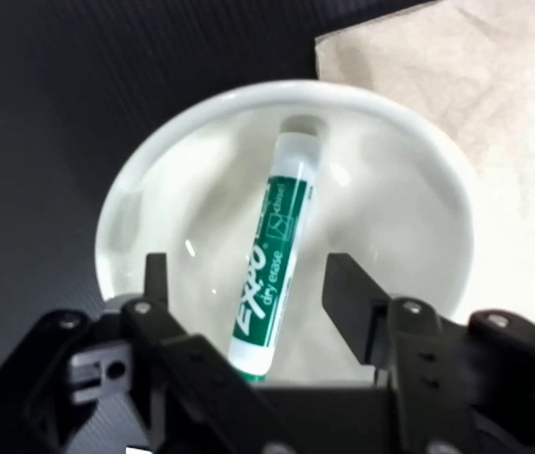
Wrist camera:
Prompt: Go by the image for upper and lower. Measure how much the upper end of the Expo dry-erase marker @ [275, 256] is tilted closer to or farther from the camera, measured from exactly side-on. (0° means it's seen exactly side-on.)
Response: 3 degrees farther.

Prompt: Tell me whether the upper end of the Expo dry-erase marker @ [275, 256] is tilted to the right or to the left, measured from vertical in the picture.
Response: Right.

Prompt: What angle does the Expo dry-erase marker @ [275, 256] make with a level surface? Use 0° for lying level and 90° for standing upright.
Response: 31 degrees.

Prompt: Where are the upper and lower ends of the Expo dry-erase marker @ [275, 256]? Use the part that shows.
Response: [305, 132] and [245, 380]

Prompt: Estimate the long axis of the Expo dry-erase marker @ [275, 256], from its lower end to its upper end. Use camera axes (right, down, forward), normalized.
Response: [0.23, -0.97, 0.11]

